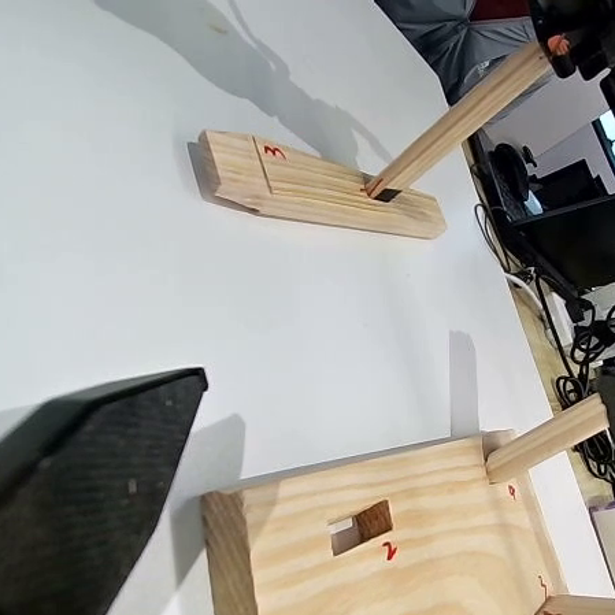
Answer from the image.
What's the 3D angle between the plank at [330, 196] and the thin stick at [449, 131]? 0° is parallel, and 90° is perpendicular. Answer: 89 deg.
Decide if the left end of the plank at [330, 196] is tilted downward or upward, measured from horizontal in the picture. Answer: Upward.
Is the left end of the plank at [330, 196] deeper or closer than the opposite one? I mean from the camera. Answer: Closer.
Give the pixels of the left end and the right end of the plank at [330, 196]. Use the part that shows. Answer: [197, 158] and [445, 228]
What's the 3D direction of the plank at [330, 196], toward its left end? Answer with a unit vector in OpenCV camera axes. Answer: [-0.70, 0.05, -0.71]
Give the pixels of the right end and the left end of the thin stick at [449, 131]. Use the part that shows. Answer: [543, 51] and [371, 198]
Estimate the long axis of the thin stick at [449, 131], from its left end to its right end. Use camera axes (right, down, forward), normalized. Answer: [0.63, -0.48, -0.62]
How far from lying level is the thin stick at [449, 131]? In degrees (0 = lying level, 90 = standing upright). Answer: 87 deg.
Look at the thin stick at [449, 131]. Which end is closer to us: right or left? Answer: The right end.
